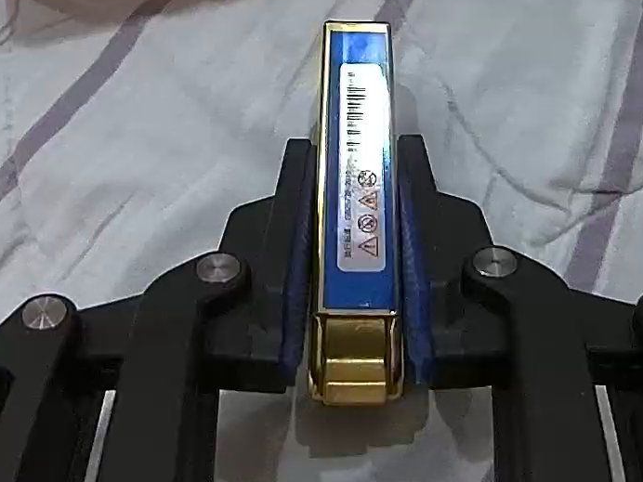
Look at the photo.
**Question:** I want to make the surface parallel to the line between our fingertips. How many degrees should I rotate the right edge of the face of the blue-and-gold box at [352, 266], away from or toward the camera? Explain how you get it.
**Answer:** Normal (right, down, forward): x=-0.08, y=-0.18, z=-0.98
Line between the fingertips: x=1.00, y=0.01, z=-0.03
Result: turn it away from the camera by 3°

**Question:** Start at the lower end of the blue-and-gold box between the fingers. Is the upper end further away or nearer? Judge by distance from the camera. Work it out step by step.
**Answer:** Ends: upper [353, 20]; lower [358, 405]
Axis, lower to upper (right, down, forward): x=0.01, y=-0.98, z=0.19
Result: further away

